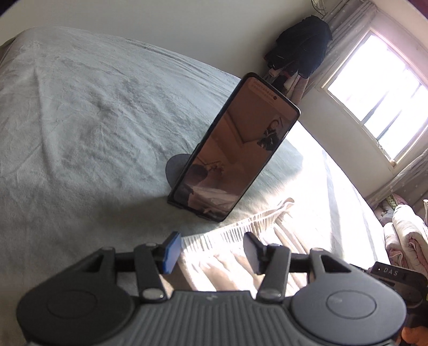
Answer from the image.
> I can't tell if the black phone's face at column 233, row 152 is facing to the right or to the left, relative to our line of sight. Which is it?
right
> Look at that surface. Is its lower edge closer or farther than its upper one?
farther
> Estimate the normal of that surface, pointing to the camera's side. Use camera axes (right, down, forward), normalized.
[0.16, 0.40, -0.90]
